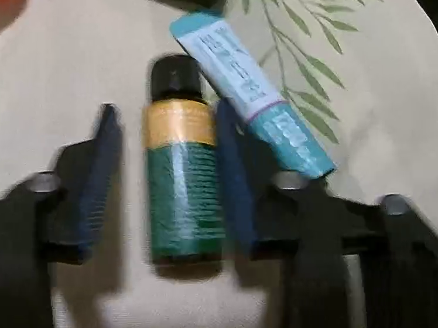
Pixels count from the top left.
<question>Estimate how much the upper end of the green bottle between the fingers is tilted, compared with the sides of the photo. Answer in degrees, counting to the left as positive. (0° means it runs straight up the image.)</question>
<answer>4</answer>
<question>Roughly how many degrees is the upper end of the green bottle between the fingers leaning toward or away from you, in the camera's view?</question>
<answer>away by 19 degrees</answer>
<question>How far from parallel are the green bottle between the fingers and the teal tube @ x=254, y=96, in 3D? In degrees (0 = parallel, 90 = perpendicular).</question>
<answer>25 degrees</answer>
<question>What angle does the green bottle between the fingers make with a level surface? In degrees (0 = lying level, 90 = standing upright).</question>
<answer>2 degrees</answer>
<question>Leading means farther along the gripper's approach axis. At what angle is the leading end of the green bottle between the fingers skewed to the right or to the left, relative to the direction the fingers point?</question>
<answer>left by 3 degrees</answer>
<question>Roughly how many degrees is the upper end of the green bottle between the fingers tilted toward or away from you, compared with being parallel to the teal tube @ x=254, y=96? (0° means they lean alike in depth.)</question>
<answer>toward by 7 degrees</answer>
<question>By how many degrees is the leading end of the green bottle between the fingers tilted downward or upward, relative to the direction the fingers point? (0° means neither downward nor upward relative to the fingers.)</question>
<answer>up by 35 degrees</answer>
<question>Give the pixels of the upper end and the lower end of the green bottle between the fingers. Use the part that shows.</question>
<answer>x=172, y=54 and x=187, y=277</answer>
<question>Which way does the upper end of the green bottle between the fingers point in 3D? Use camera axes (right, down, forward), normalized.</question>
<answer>x=-0.11, y=-0.95, z=0.29</answer>
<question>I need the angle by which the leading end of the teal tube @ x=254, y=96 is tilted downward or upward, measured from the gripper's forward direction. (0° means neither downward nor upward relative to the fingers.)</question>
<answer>up by 23 degrees</answer>
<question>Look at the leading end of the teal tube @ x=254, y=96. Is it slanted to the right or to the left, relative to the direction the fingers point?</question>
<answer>left</answer>
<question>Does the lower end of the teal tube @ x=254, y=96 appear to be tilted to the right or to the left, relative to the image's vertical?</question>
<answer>right</answer>
